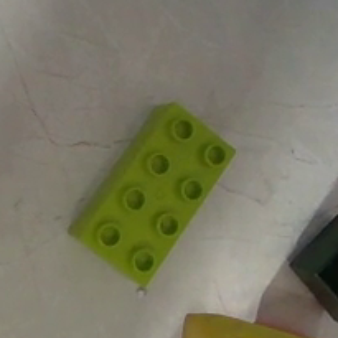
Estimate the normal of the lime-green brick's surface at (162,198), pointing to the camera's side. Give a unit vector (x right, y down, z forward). [0.35, 0.02, -0.94]
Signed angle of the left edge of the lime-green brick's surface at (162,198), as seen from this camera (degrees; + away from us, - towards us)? -20
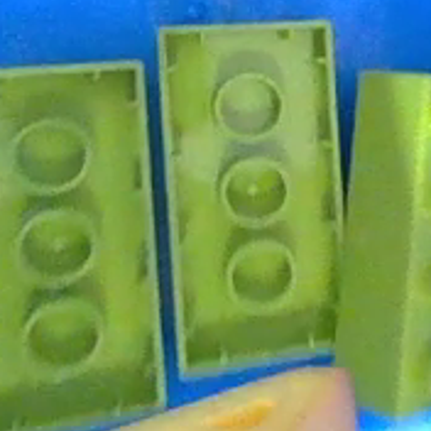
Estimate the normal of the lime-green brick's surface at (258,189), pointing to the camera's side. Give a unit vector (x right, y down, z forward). [0.05, 0.08, -1.00]
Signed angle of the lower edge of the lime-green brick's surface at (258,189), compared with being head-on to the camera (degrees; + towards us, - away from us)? -3
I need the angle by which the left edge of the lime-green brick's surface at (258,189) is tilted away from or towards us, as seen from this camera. 5 degrees towards
